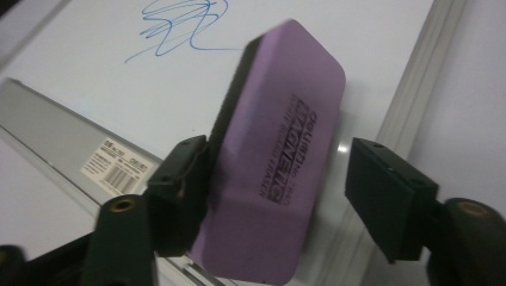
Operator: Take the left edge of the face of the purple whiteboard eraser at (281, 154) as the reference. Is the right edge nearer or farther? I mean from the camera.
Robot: farther
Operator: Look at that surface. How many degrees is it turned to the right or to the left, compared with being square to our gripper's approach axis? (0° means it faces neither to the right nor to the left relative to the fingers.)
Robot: to the right by 36°
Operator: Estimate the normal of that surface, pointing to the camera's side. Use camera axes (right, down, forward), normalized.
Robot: (0.57, -0.01, -0.82)
